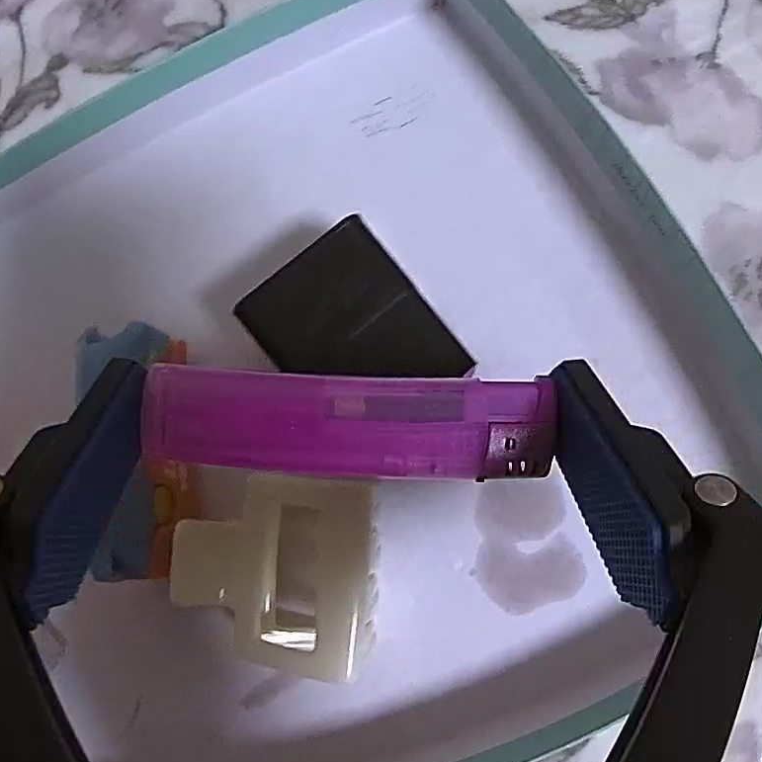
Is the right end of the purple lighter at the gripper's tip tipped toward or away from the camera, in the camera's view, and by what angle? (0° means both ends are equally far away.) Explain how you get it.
Ends: right (555, 432); left (142, 405)
Axis, left to right (right, down, forward): [1.00, 0.05, -0.07]
Result: 8° toward

